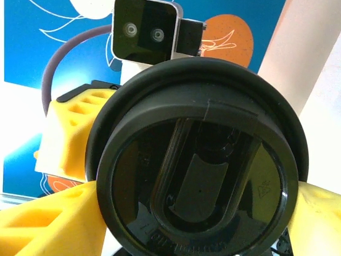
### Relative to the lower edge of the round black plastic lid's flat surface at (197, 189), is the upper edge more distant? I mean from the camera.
no

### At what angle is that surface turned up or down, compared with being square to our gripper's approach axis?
up by 13°

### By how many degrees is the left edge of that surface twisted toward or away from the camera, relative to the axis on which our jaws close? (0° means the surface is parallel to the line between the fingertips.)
toward by 1°

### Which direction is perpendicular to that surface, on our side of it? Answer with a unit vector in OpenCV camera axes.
x=-0.09, y=0.32, z=-0.94

